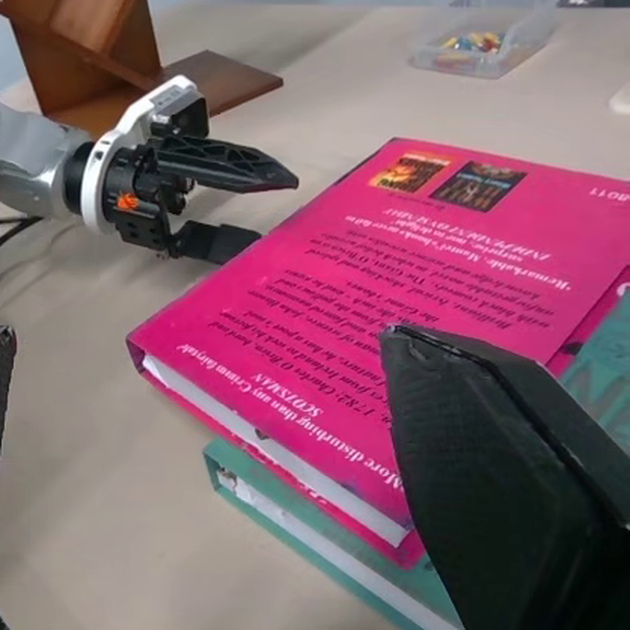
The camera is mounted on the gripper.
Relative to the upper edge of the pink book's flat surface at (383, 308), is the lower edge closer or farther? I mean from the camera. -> closer
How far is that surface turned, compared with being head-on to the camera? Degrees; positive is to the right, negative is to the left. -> 0
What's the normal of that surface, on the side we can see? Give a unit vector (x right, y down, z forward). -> (-0.07, -0.71, -0.70)
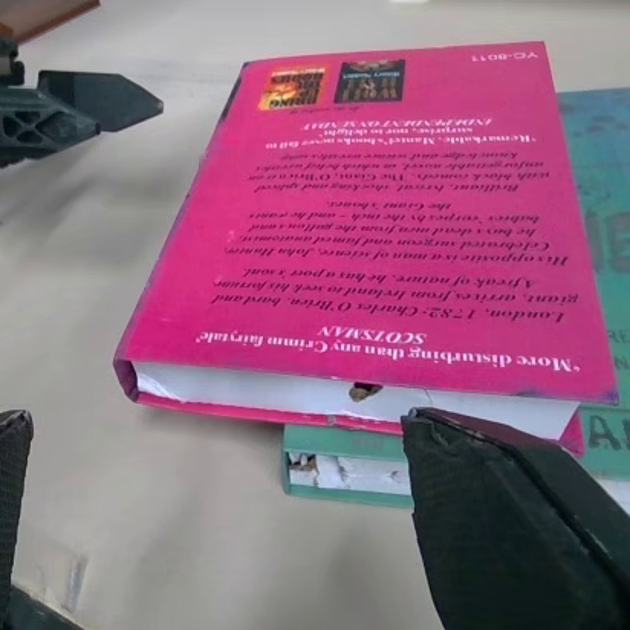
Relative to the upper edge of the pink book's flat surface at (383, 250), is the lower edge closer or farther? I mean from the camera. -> closer
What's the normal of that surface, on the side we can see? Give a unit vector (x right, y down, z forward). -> (-0.03, -0.69, -0.72)
